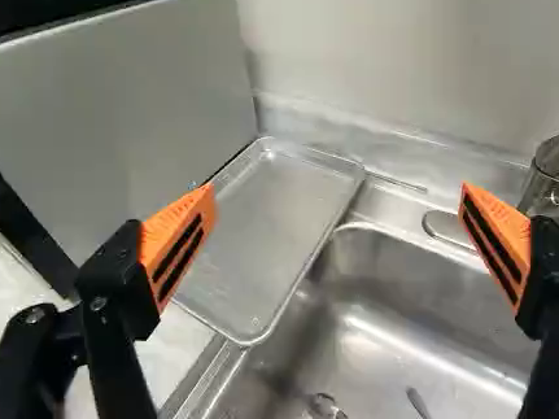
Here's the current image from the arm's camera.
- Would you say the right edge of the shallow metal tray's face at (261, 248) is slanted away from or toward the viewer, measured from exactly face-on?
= toward
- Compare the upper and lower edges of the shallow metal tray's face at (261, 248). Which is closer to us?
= lower
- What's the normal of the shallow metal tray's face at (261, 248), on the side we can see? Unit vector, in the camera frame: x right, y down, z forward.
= x=-0.15, y=-0.66, z=-0.74
